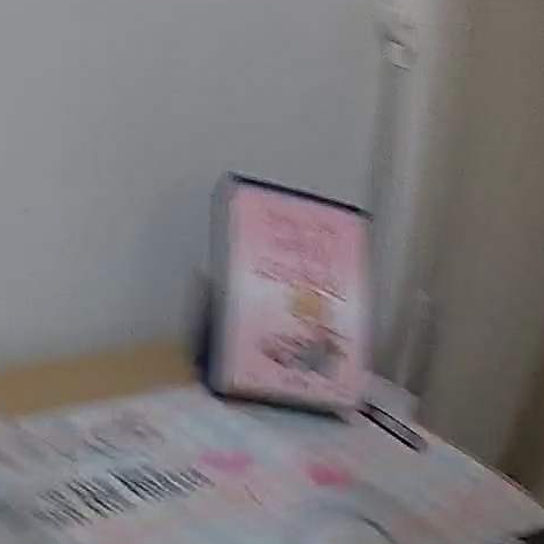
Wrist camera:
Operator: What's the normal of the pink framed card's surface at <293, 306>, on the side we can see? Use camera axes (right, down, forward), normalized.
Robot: x=0.34, y=-0.24, z=-0.91
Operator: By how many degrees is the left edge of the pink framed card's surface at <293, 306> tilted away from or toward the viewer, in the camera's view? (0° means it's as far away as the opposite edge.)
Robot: 22° toward
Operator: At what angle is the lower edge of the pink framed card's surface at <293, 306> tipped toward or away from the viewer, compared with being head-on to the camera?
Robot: 12° toward
